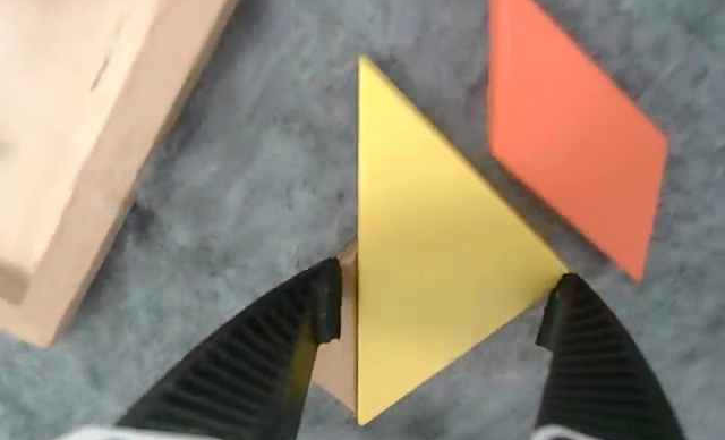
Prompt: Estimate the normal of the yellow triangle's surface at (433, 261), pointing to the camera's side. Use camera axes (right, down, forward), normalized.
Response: x=-0.01, y=0.39, z=-0.92

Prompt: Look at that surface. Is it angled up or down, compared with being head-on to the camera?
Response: Down

